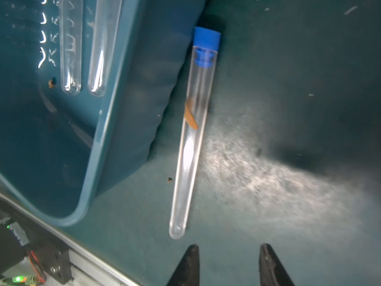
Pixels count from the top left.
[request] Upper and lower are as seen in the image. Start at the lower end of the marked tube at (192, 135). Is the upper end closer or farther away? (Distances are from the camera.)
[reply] closer
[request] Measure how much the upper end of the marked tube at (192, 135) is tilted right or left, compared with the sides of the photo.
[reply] 9° right
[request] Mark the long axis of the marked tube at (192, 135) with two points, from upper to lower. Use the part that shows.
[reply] (209, 29) and (175, 239)
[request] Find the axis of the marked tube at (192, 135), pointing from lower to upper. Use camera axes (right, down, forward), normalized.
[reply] [0.15, -0.88, -0.46]
